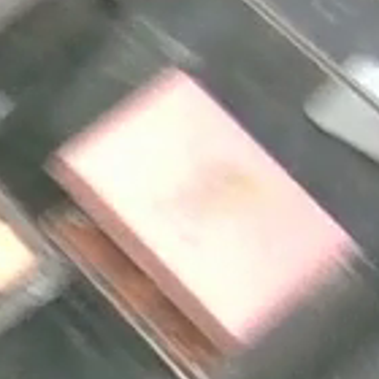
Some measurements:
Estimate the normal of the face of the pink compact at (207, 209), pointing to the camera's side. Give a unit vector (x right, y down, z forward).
(0.46, -0.37, -0.80)
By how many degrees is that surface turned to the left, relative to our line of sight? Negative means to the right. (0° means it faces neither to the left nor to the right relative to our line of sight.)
-31
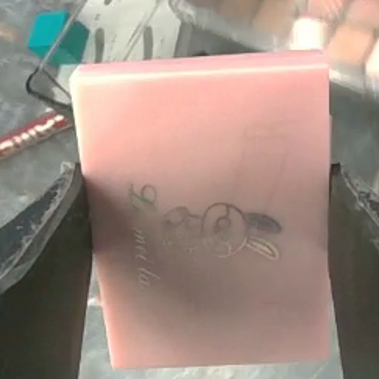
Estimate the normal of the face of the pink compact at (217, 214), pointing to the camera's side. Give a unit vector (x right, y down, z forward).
(-0.04, 0.43, -0.90)
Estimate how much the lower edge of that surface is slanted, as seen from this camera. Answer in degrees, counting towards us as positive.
-27
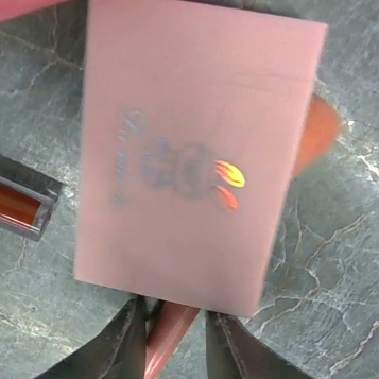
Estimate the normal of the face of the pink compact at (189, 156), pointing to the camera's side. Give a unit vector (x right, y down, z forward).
(-0.10, 0.28, -0.96)
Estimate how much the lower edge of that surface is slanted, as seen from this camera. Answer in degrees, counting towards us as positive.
-12
